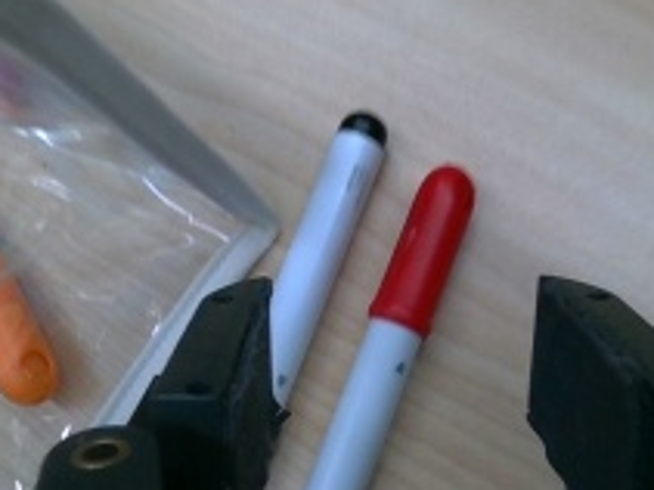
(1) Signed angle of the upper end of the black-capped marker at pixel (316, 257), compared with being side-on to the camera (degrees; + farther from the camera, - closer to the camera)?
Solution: 11
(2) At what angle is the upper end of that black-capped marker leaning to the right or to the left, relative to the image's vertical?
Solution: 20 degrees right
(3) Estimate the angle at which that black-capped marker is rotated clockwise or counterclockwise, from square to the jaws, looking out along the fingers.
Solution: 21 degrees CW
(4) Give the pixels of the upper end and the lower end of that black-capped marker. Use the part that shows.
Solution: (368, 113) and (265, 399)
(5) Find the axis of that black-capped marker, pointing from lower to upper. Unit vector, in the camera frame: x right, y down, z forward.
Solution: x=0.33, y=-0.92, z=0.21
